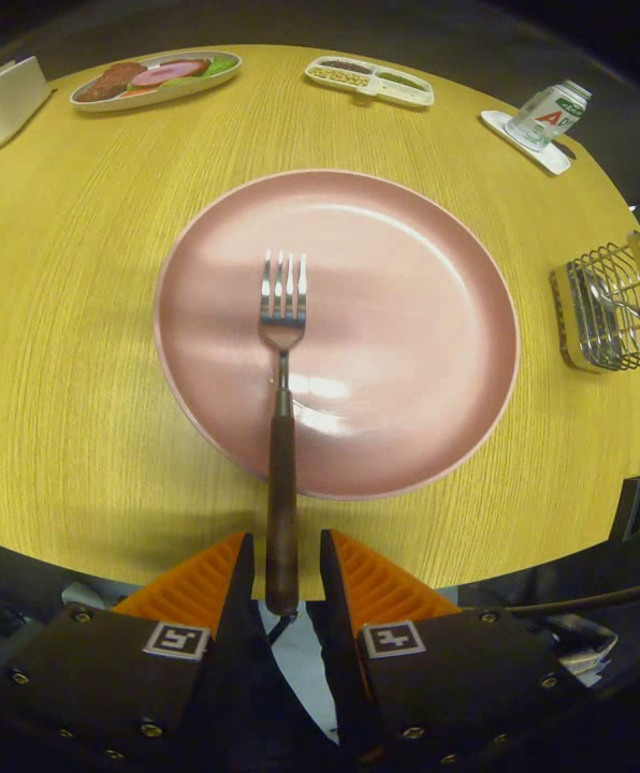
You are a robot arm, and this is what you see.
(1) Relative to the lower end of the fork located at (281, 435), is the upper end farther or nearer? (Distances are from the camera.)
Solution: farther
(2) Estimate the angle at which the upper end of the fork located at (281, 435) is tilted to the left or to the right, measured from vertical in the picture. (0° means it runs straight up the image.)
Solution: 0°
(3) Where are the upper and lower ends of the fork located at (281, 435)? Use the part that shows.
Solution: (284, 250) and (282, 617)
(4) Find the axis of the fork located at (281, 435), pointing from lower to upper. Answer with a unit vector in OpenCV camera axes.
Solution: [-0.04, -0.90, 0.43]
